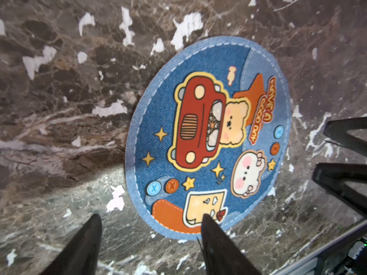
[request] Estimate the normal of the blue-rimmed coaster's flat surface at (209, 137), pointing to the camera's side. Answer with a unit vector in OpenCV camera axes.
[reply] (0.49, 0.27, -0.83)
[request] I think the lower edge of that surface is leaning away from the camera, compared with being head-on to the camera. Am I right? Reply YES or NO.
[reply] YES
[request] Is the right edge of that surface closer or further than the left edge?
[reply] Further.
